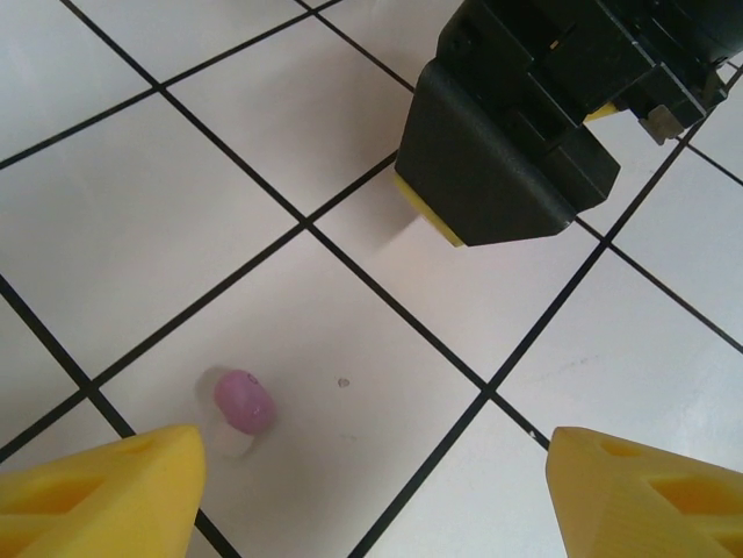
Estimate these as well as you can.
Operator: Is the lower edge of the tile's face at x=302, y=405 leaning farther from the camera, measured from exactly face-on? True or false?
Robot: false
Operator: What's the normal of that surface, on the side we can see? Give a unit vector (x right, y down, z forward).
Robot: [0.17, -0.44, -0.88]
